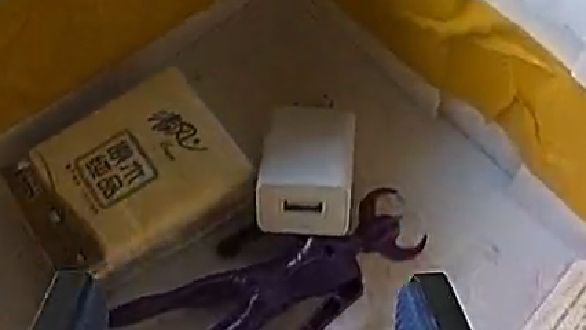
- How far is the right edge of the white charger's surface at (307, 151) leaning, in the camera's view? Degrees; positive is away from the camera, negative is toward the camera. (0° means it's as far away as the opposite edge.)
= -2
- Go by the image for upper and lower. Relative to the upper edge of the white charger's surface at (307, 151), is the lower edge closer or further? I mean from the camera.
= closer
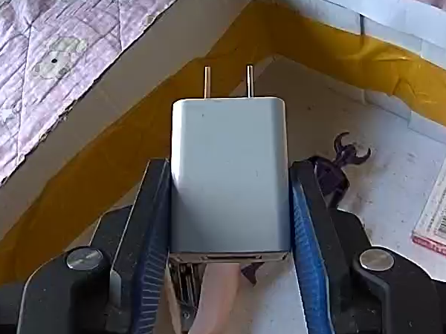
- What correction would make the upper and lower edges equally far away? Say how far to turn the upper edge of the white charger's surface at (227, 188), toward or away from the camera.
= turn it toward the camera by 12 deg
